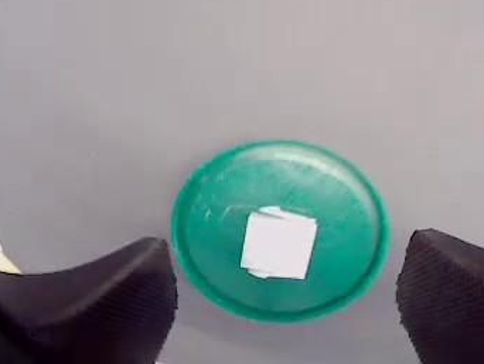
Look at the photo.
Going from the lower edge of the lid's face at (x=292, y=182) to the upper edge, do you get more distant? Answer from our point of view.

no

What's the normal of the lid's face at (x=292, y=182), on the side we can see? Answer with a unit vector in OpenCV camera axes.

[-0.18, 0.18, -0.97]

